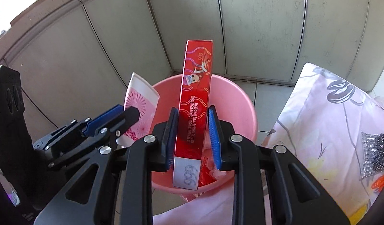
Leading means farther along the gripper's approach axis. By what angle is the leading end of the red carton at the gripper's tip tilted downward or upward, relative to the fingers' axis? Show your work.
Ends: upper (199, 39); lower (184, 188)
Axis, lower to upper (right, down, forward): [0.10, -0.99, -0.04]
Fingers: [0.00, -0.50, 0.87]
Result: Up by 62 degrees.

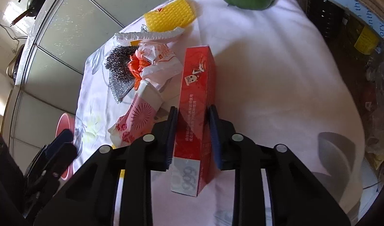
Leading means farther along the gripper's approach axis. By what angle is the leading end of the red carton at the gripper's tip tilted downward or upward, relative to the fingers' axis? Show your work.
Ends: upper (200, 45); lower (186, 195)
Axis, lower to upper (right, down, forward): [0.09, -0.99, 0.08]
Fingers: [0.00, -0.50, 0.86]
Result: Up by 55 degrees.

